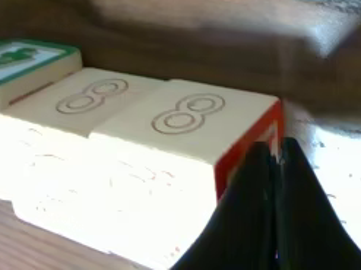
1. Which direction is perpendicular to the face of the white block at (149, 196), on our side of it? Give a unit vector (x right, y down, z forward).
[-0.53, 0.46, -0.71]
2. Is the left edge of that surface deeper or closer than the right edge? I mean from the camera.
deeper
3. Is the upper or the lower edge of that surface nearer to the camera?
the upper edge
